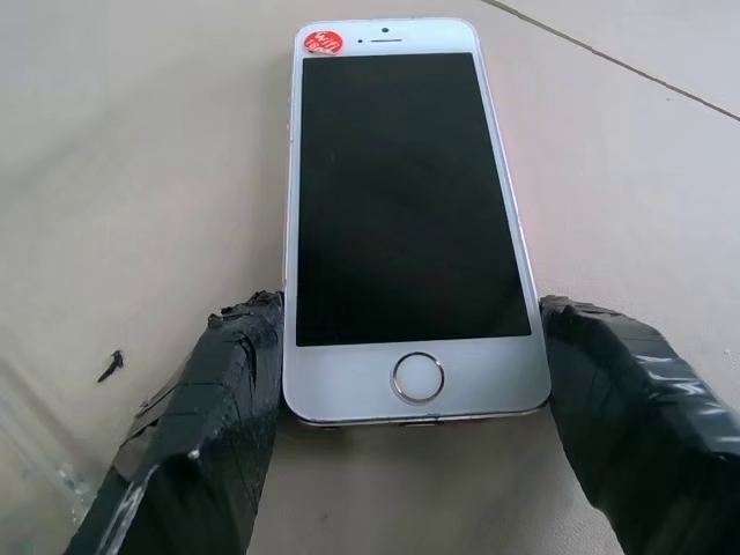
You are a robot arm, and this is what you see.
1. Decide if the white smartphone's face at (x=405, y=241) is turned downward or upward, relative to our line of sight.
up
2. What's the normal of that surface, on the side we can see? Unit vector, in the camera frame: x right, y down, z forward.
(0.00, -0.44, -0.90)
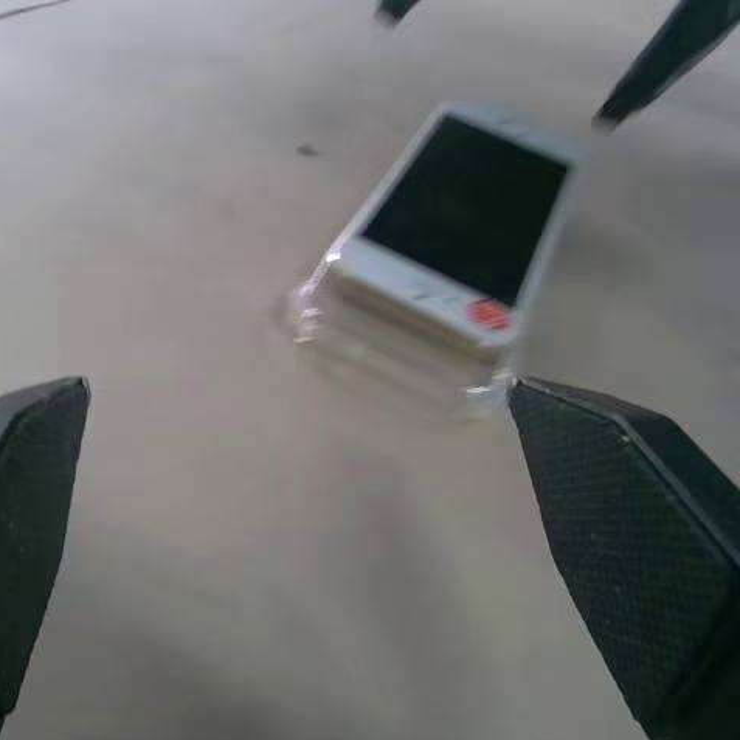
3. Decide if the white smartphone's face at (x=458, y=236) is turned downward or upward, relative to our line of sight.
up
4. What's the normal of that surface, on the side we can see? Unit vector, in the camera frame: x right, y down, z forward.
(0.28, -0.59, -0.75)
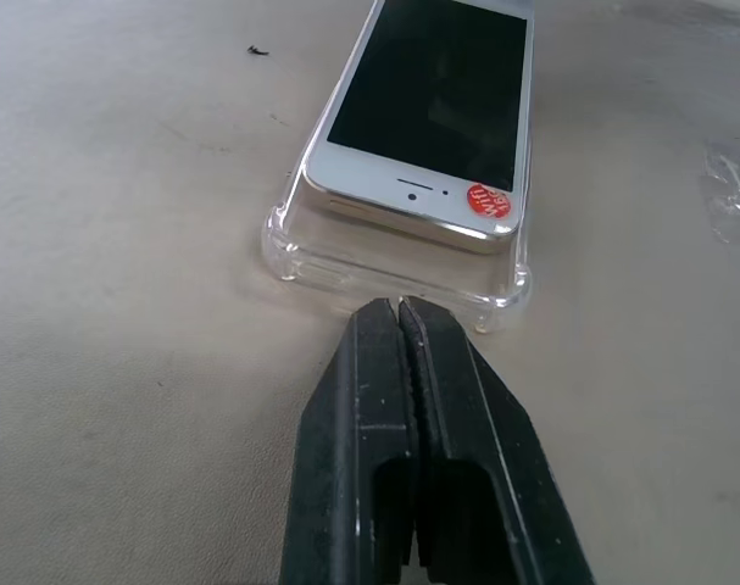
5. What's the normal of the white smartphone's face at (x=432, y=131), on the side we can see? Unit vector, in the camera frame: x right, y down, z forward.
(0.13, -0.50, -0.86)
